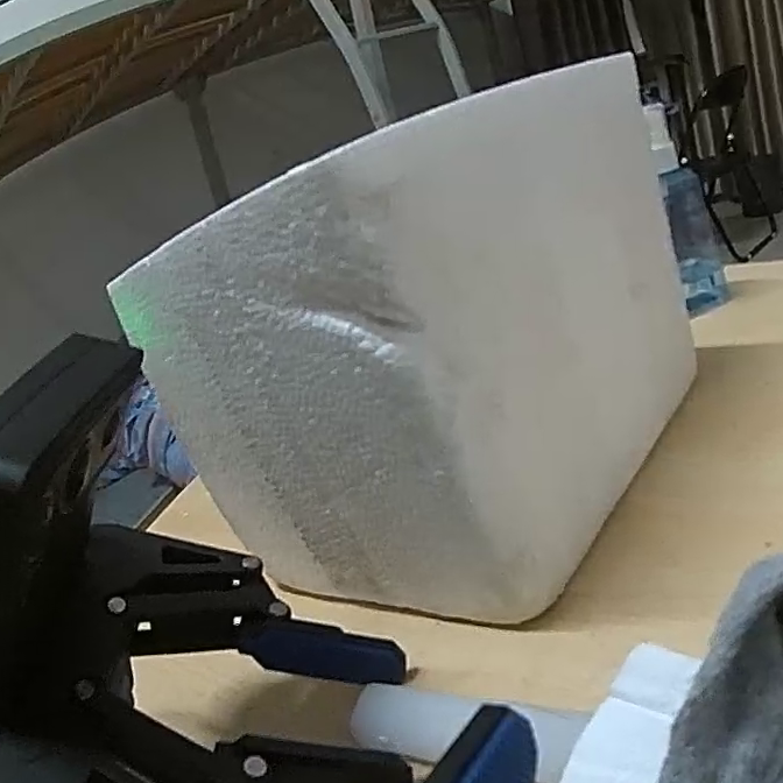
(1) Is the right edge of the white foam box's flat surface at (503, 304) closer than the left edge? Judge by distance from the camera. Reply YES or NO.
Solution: NO
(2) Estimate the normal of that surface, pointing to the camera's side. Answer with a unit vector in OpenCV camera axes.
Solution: (0.66, -0.04, -0.75)
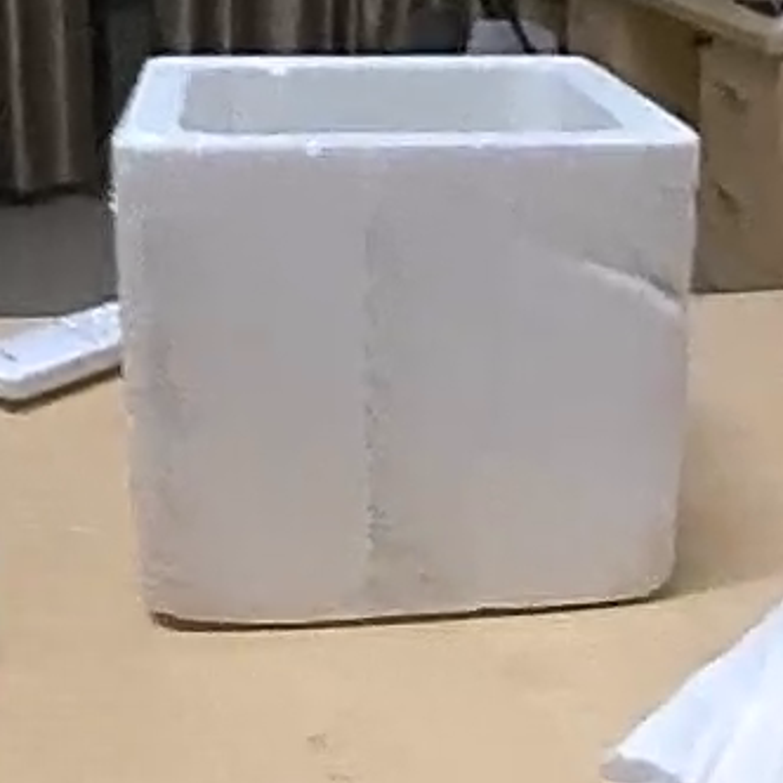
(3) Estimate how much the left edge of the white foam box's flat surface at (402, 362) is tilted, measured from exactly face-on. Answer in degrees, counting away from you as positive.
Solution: -7
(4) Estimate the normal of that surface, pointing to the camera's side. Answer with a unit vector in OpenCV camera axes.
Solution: (0.11, 0.37, -0.92)
